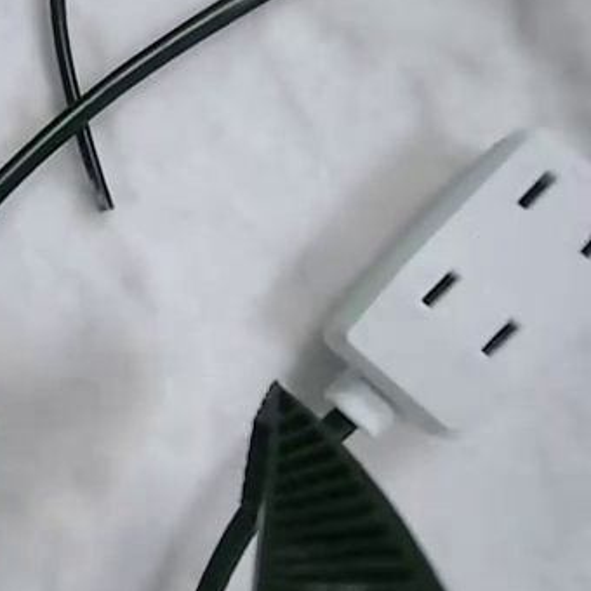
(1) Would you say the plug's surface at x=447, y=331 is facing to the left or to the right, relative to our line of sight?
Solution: right
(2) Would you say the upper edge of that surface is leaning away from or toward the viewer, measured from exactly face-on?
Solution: away
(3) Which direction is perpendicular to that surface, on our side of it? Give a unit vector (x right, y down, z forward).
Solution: [0.26, -0.19, -0.95]
